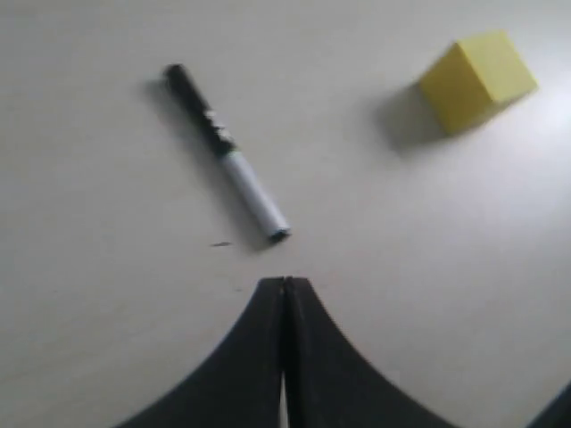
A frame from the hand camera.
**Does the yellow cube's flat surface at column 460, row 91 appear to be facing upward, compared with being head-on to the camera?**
No

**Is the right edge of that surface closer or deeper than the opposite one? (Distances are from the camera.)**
Closer

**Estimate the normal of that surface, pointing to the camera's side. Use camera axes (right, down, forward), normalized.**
(-0.87, 0.40, -0.30)

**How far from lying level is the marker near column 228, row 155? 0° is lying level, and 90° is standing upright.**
4 degrees

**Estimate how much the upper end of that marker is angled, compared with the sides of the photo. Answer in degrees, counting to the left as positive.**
33

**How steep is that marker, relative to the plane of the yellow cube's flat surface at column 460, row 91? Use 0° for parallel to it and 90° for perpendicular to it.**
8 degrees

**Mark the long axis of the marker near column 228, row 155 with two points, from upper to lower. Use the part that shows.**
column 169, row 66 and column 283, row 239

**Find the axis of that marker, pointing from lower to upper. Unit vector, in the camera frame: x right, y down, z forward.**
(-0.55, -0.83, 0.01)

